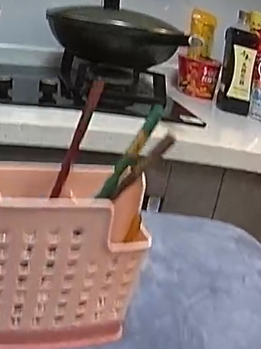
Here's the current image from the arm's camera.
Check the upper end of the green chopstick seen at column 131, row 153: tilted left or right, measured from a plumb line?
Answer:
right
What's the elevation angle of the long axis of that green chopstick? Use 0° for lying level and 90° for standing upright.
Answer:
67°
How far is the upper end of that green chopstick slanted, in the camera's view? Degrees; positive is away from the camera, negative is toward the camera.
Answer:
-9
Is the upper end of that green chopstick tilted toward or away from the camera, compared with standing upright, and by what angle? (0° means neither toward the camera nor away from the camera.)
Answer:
away by 8°
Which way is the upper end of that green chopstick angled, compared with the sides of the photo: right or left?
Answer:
right
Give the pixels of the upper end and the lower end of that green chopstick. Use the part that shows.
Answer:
column 162, row 104 and column 99, row 200
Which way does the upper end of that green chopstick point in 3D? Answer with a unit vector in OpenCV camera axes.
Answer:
[0.57, -0.80, -0.19]
